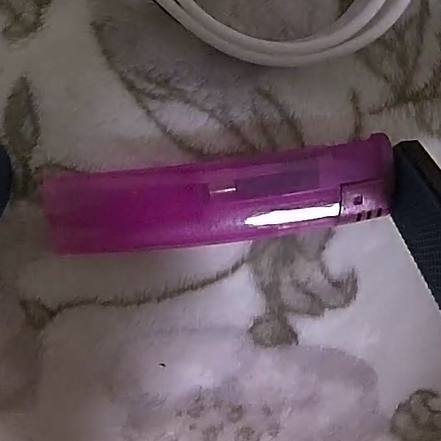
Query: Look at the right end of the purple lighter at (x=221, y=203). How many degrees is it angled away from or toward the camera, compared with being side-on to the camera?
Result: away by 1 degree
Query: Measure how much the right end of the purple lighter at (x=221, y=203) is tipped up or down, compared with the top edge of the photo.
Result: up by 7 degrees
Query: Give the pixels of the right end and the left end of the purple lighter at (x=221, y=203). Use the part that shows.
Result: (x=395, y=171) and (x=44, y=217)
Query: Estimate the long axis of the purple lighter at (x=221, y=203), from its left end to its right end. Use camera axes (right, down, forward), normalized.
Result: [0.99, -0.13, 0.00]
